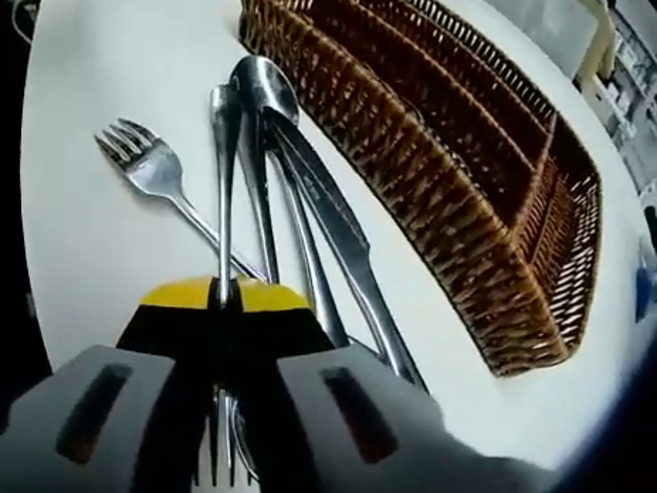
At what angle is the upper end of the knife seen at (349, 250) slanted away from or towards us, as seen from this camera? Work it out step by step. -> Ends: upper (270, 104); lower (411, 397)
Axis, lower to upper (right, down, forward): (-0.44, -0.89, 0.14)
Result: away from us by 8°
